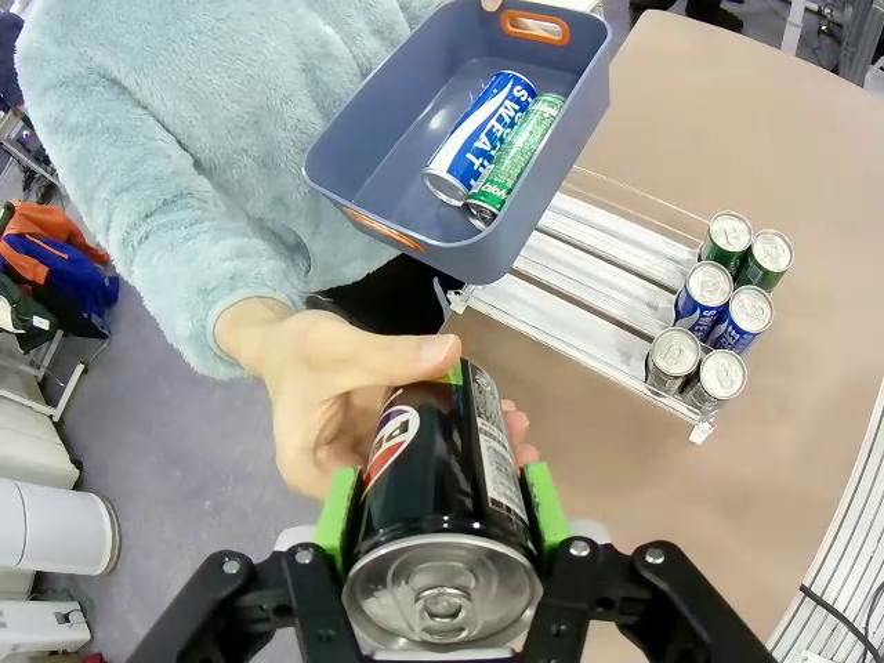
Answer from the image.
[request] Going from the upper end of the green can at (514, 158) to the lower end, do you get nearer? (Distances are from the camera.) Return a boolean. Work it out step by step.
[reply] Ends: lower (472, 224); upper (555, 92)
Axis, upper to lower (right, down, forward): x=-0.49, y=0.84, z=-0.24
Result: True
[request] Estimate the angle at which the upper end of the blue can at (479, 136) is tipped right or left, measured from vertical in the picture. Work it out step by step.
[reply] Ends: upper (523, 76); lower (436, 196)
Result: 36° right.
